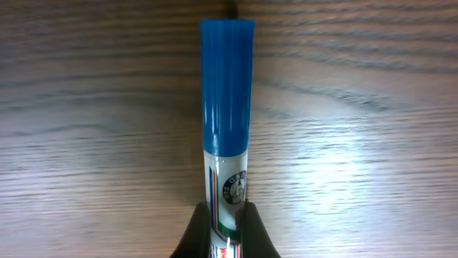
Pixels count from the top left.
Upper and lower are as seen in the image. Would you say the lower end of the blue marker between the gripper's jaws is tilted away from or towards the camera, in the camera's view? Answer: away from the camera
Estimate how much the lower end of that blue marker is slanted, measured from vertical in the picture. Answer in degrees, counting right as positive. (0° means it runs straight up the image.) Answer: -1
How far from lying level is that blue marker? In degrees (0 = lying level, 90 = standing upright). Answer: 7°
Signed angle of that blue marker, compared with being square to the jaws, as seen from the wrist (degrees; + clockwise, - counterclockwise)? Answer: 0
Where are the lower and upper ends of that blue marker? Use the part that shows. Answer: (224, 257) and (227, 18)
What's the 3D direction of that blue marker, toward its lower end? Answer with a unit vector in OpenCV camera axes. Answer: [-0.01, 0.94, 0.33]
